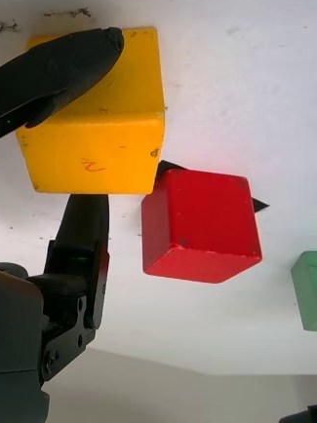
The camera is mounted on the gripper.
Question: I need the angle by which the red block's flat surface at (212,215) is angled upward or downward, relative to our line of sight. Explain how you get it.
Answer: Normal (right, down, forward): x=0.34, y=-0.41, z=-0.85
Result: upward by 27 deg

